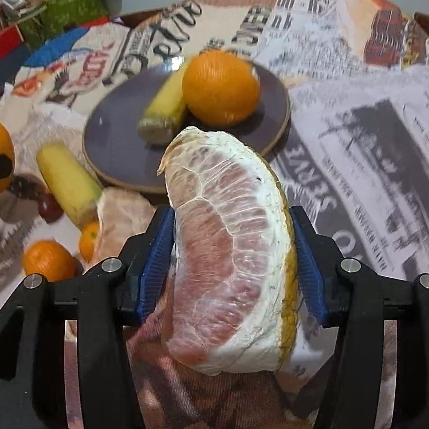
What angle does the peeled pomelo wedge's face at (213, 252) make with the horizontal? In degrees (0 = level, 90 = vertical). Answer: 13°
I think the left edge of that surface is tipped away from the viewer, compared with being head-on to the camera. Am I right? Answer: Yes
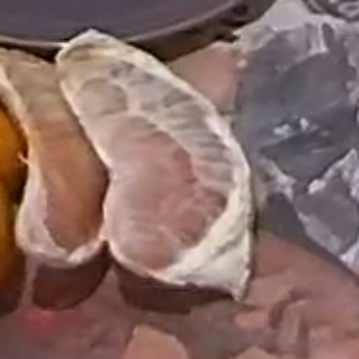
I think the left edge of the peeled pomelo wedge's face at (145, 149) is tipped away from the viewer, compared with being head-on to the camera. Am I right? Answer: No
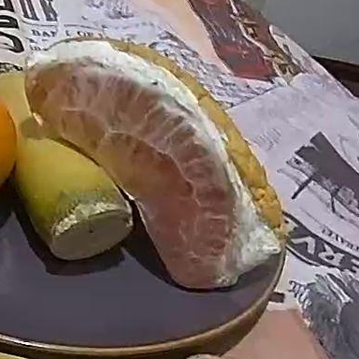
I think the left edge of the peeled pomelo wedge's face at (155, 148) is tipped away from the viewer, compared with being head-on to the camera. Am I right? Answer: Yes
